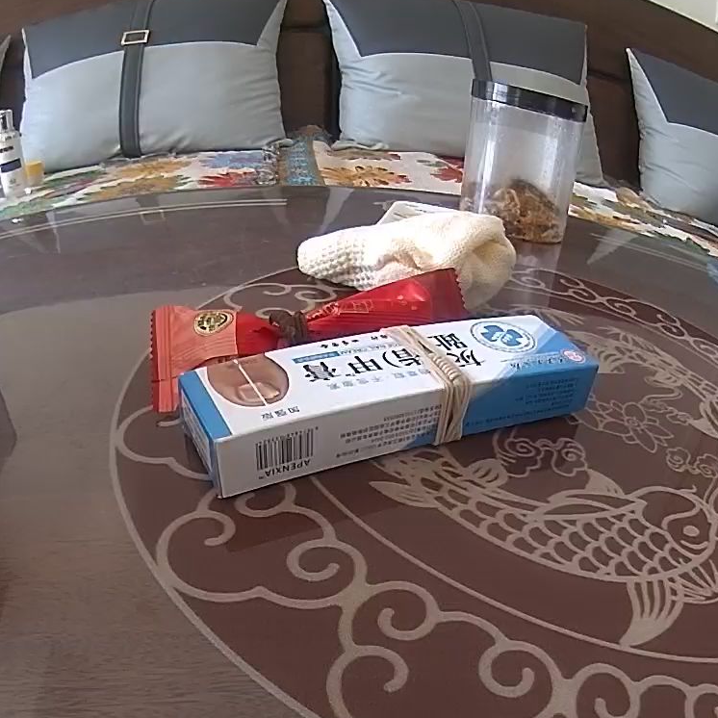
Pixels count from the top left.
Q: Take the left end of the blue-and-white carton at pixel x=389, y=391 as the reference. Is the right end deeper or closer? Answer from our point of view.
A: Deeper
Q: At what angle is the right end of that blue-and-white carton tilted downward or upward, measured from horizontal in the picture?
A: 12° upward
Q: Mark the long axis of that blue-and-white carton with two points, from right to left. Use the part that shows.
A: x=595, y=356 and x=186, y=445
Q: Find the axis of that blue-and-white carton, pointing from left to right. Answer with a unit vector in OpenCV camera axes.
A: x=0.88, y=-0.19, z=0.44
